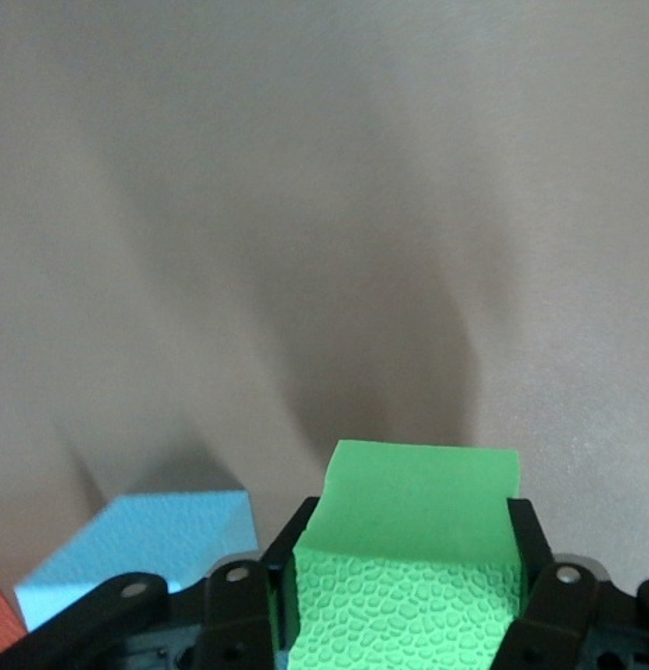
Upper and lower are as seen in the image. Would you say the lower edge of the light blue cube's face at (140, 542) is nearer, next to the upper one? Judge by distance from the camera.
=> Yes
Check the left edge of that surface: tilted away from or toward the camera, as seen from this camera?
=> Away from the camera
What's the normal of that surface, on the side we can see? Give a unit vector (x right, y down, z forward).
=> (-0.13, -0.96, -0.25)
